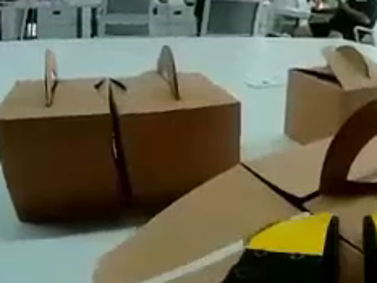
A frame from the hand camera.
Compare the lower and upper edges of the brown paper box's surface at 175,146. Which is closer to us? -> Upper
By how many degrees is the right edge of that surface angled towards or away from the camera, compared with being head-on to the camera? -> 16 deg away
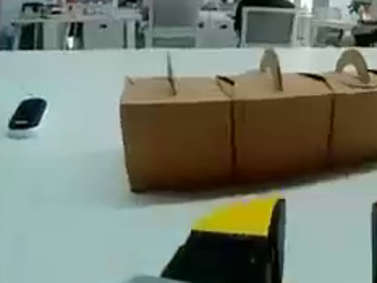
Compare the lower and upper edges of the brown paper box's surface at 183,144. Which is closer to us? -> Upper
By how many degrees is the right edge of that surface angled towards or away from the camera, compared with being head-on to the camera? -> 8 deg away
